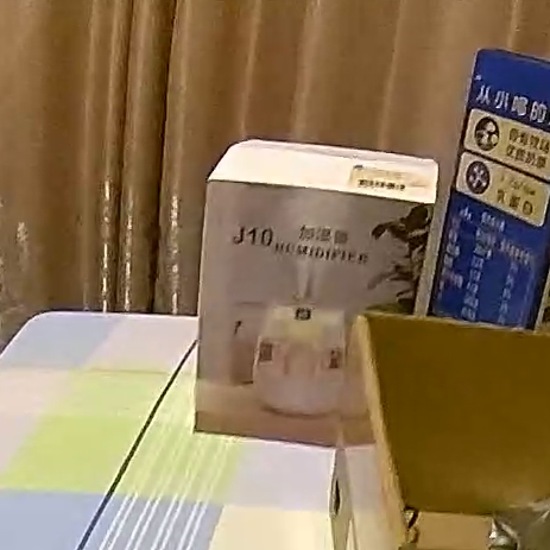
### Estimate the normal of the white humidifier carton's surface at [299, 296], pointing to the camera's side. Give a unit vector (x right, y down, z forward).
x=-0.16, y=0.32, z=-0.93

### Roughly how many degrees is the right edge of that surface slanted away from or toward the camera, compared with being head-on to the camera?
8° toward the camera

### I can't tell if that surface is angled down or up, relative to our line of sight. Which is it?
down

